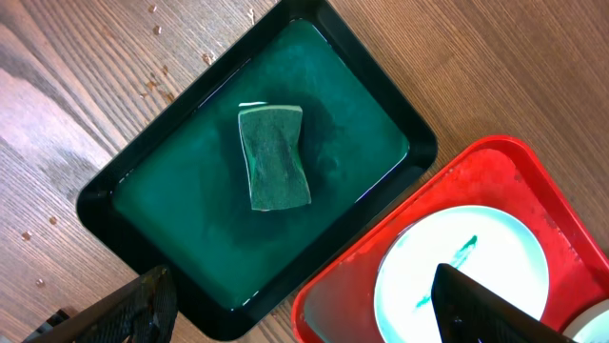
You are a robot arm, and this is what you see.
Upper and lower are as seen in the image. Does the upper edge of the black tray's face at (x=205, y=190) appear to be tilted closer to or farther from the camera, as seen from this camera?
closer to the camera
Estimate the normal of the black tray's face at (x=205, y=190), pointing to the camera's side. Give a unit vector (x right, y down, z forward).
x=0.09, y=0.13, z=-0.99
